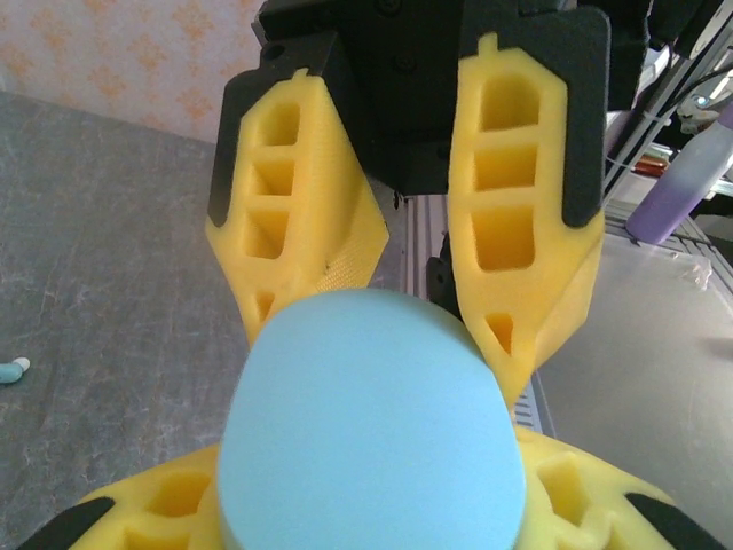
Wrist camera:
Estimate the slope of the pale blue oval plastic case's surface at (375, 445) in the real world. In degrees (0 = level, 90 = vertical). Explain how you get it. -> Normal (right, down, forward): x=0.01, y=-0.66, z=-0.75
Up: x=0.23, y=-0.71, z=-0.66
Result: 14°
